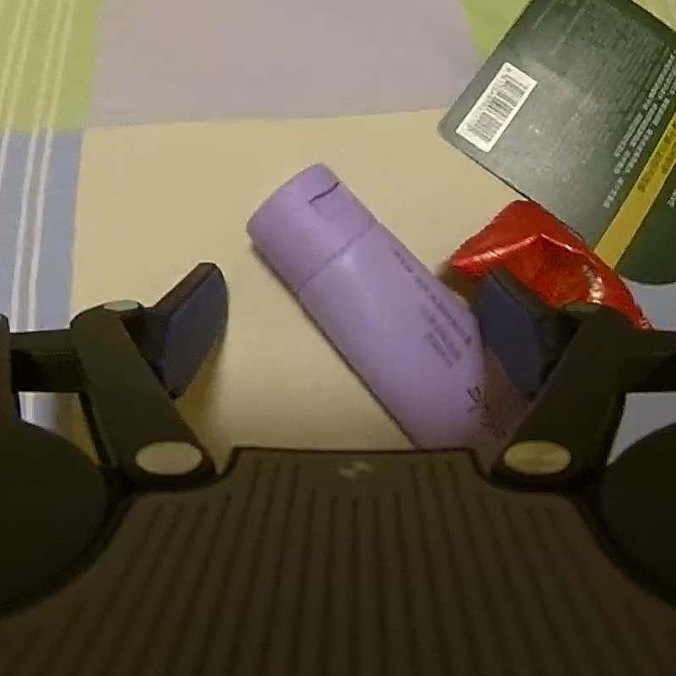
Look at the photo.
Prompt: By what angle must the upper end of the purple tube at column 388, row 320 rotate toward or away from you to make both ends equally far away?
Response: turn it 5 deg away from me

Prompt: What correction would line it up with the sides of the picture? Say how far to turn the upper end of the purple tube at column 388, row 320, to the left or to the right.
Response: turn it 40 deg right

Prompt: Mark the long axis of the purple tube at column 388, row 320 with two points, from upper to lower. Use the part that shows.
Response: column 280, row 187 and column 498, row 449

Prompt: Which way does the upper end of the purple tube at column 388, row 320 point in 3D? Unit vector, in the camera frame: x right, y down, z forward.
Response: (-0.63, -0.78, -0.05)

